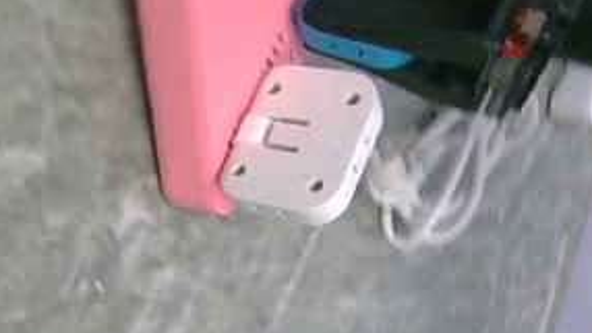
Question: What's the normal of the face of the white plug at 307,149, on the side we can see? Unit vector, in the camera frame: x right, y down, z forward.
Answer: x=-0.30, y=-0.45, z=-0.84

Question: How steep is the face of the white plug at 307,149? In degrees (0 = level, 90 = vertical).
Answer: 78°.

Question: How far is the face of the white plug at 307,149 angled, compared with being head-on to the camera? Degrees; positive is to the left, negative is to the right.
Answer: 19

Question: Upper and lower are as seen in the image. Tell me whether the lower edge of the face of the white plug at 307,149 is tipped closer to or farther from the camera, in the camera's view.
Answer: Closer to the camera.

